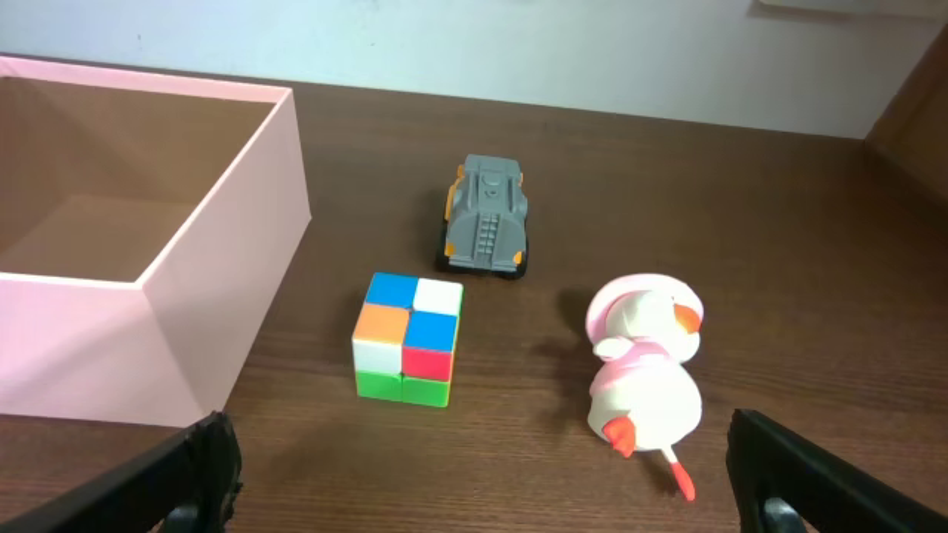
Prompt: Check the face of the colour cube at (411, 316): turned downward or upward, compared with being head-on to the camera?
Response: upward

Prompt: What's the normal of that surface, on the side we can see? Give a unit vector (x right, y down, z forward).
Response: x=0.09, y=-0.73, z=-0.67

